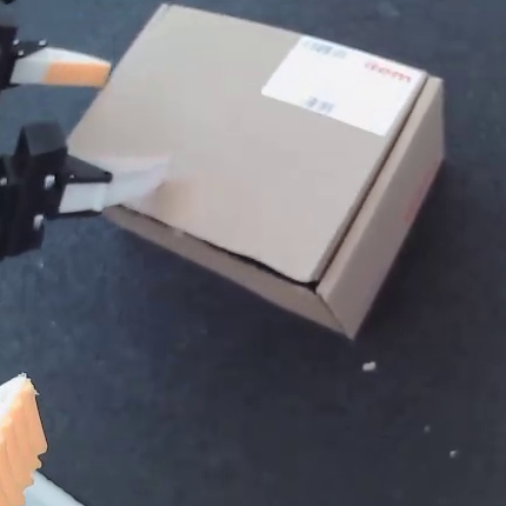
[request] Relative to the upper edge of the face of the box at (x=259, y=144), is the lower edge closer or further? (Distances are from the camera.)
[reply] closer
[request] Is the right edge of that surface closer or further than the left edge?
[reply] closer
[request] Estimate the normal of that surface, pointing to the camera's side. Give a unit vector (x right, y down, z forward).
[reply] [-0.28, -0.33, -0.90]
